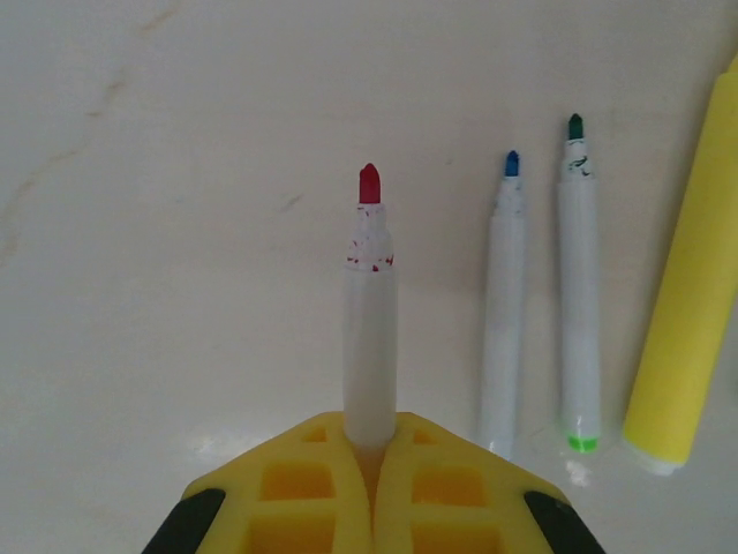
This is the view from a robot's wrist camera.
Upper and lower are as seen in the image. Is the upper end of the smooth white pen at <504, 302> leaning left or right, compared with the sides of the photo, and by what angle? 3° right
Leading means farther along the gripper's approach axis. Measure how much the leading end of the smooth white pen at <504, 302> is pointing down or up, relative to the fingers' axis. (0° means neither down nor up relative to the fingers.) 75° up
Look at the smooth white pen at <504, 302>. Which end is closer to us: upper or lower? the upper end
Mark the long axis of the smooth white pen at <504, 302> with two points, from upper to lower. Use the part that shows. <512, 151> and <495, 457>
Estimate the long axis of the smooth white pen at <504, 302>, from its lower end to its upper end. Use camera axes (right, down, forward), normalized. (-0.01, -0.98, -0.20)
